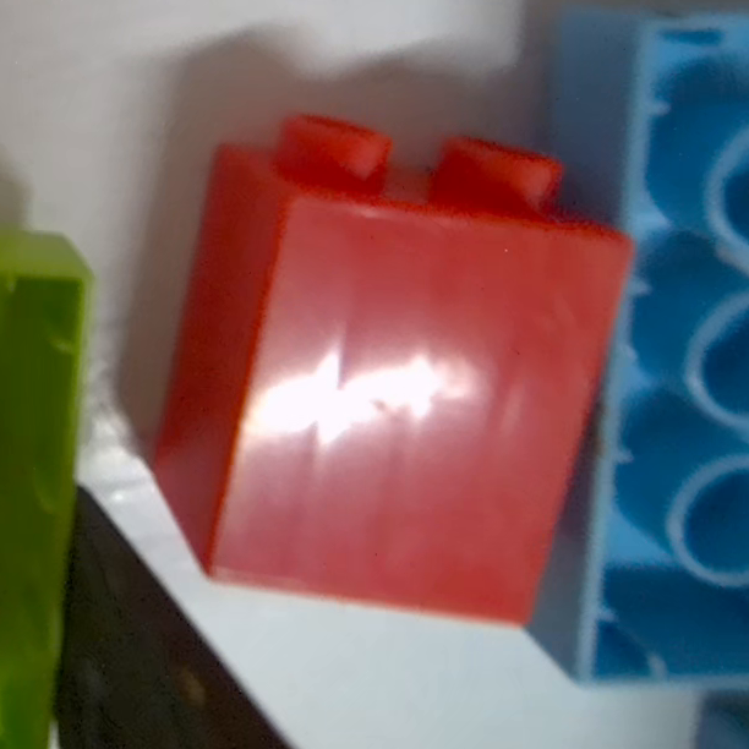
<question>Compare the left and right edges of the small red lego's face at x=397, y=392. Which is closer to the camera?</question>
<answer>The left edge.</answer>
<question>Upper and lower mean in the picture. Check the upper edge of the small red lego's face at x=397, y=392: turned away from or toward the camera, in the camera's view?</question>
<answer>Toward.</answer>
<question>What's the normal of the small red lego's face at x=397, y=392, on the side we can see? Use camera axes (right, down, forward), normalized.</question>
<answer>x=0.47, y=0.44, z=-0.76</answer>
